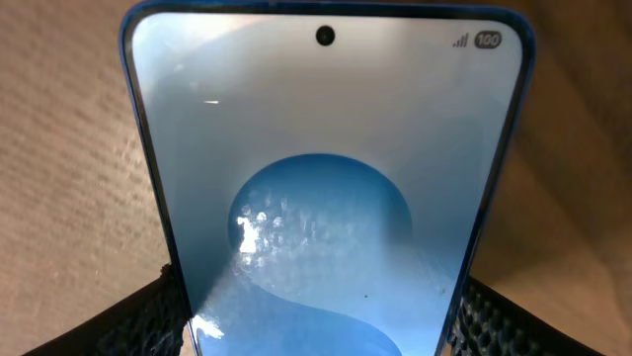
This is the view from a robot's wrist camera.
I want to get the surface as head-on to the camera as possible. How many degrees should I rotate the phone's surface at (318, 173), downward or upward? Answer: Turn it 23° upward
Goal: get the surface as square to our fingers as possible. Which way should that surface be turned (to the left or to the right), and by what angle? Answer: Turn it 1° to the right
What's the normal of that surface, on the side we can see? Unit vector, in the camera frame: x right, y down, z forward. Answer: [-0.02, 0.40, -0.92]
